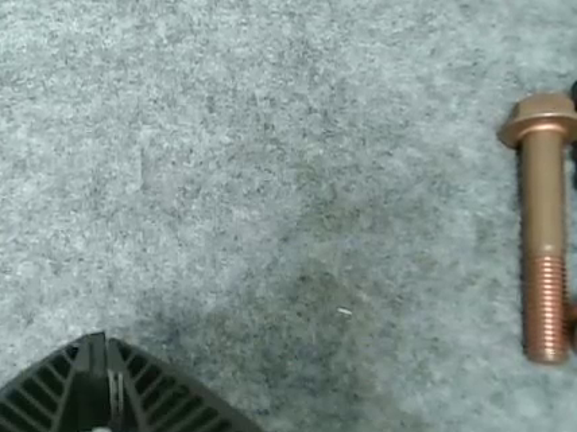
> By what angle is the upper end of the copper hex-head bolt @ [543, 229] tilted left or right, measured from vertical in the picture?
0°.
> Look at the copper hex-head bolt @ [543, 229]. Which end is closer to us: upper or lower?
The lower end.
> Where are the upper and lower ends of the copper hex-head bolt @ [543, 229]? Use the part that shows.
[541, 94] and [543, 363]
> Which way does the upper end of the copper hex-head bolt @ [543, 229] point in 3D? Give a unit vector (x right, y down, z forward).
x=0.12, y=-0.91, z=0.40
